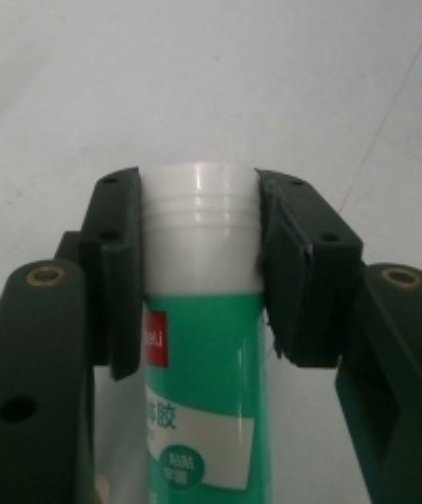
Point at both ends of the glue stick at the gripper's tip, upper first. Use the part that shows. (196, 164) and (208, 503)
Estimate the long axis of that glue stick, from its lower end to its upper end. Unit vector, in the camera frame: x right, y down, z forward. x=-0.04, y=-0.99, z=0.15
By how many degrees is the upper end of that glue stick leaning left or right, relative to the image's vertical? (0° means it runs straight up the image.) Left by 2°
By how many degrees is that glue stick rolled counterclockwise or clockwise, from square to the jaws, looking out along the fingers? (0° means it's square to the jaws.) Counterclockwise by 2°
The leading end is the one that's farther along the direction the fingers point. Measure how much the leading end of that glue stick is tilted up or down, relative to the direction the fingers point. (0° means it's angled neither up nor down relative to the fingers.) Up by 64°
